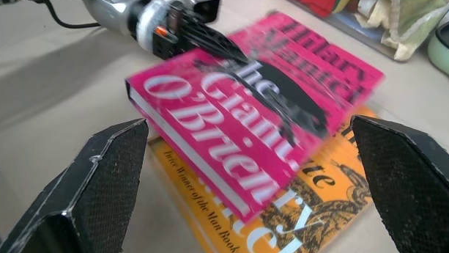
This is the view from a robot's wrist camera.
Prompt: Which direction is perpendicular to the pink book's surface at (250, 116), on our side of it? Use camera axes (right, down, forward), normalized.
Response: [0.18, -0.58, -0.79]

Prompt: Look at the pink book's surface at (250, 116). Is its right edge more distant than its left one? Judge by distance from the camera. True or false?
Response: true

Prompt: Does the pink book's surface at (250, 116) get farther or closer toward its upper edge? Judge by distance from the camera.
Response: farther

